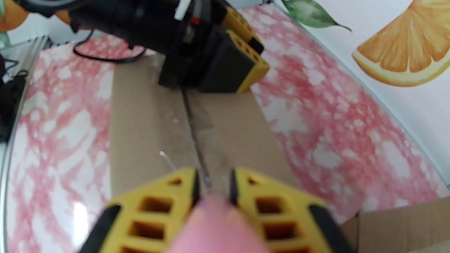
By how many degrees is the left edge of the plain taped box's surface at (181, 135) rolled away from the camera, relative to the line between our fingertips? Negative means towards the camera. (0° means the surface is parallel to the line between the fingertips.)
-3
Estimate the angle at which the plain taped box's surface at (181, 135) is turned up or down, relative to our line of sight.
36 degrees up
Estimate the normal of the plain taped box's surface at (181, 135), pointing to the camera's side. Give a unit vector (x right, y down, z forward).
(0.06, -0.62, -0.79)
